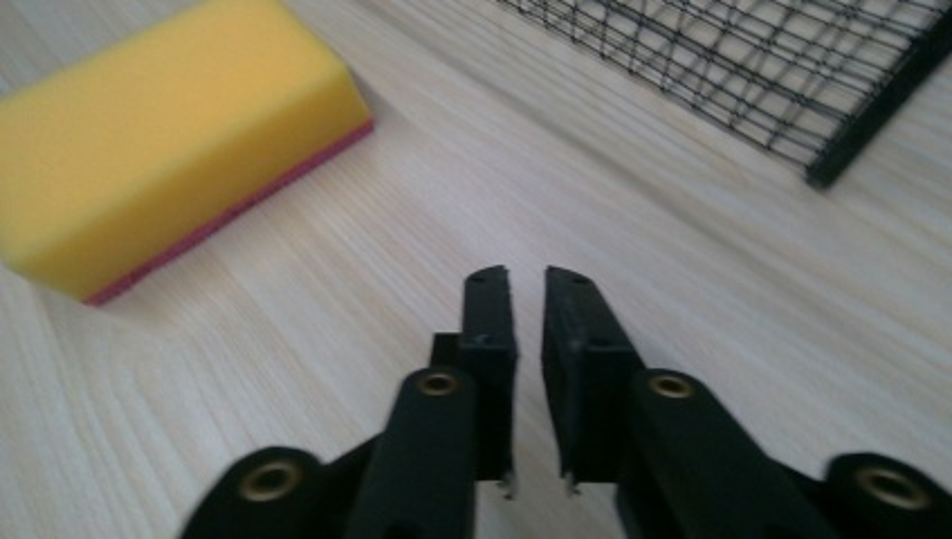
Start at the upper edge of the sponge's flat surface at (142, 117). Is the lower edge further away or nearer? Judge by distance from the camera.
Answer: Nearer
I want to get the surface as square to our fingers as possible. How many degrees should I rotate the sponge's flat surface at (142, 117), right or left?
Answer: Turn it 6° right
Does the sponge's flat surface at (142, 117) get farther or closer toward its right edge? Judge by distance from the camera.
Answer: Closer
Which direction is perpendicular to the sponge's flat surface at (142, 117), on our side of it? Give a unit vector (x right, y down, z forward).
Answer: x=-0.07, y=-0.43, z=-0.90
